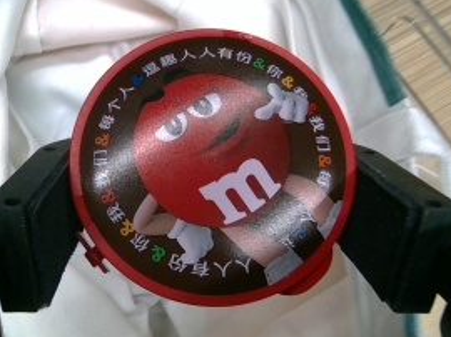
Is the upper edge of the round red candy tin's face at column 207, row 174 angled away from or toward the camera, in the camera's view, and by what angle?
away by 7 degrees

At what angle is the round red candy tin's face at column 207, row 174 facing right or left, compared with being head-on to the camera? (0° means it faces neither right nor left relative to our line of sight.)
right by 5 degrees

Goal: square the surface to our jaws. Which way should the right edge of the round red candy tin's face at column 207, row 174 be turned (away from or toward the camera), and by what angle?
turn it toward the camera by 1 degree

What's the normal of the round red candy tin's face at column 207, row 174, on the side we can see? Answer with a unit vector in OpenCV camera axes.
[0.13, -0.14, -0.98]

